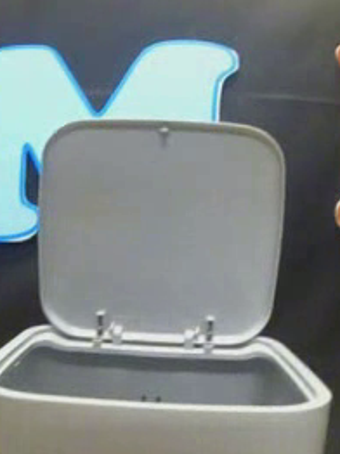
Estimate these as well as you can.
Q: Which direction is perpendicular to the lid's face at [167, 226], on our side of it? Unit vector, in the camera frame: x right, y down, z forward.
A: (0.03, 0.08, -1.00)
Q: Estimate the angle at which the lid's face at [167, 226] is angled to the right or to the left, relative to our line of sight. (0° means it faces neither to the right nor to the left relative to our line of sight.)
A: 1° to the right
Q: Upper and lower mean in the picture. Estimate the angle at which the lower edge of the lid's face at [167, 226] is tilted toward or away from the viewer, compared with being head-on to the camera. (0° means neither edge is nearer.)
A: 5° away from the viewer
